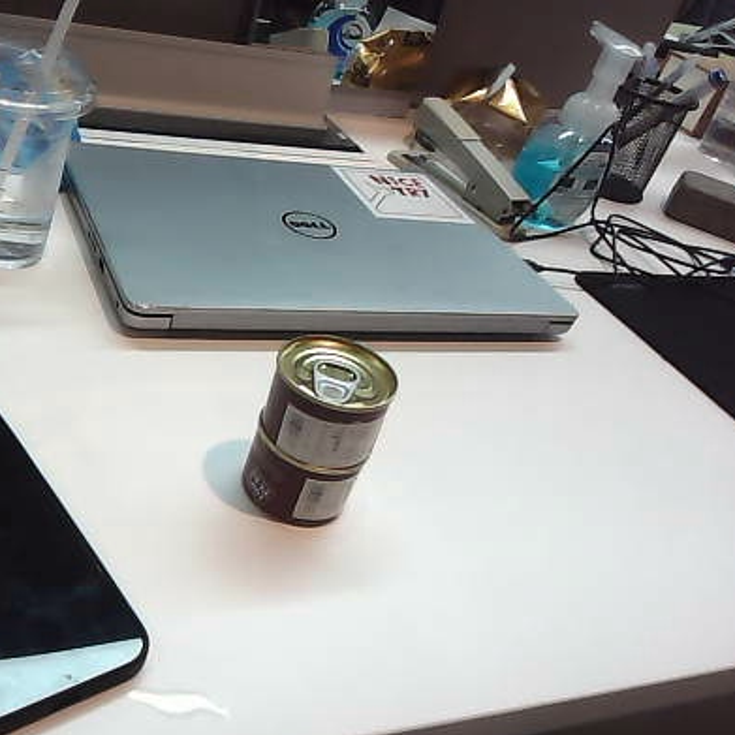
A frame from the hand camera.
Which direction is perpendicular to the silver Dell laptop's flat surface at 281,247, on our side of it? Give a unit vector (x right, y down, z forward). x=0.33, y=-0.80, z=-0.51
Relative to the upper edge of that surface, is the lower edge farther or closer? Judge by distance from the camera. closer
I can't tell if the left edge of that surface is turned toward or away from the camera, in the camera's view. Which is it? toward the camera
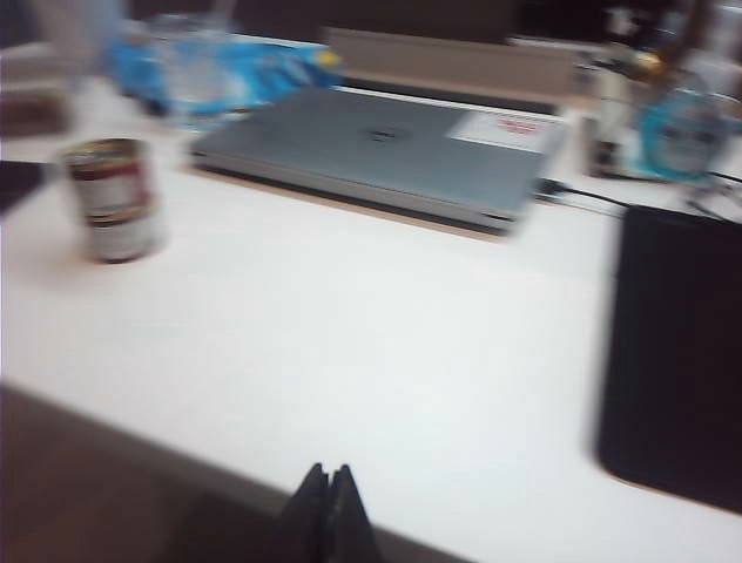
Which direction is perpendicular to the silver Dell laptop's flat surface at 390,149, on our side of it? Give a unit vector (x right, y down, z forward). x=0.00, y=-0.81, z=-0.59
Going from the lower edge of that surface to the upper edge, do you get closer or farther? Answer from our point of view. farther
